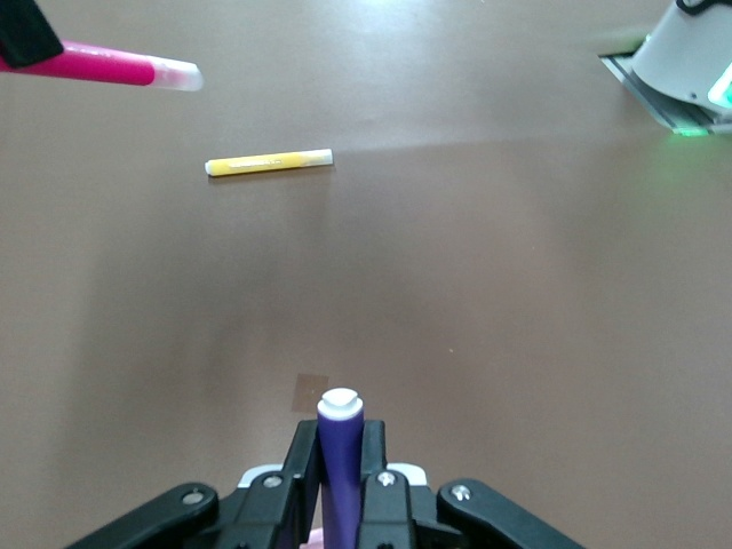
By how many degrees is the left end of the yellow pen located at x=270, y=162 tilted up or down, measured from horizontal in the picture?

down by 5°

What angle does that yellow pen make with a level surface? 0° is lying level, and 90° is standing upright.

1°

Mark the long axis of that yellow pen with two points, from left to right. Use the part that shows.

x=205, y=168 and x=332, y=156

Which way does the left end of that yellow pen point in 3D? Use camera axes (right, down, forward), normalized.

[-0.98, 0.13, -0.16]

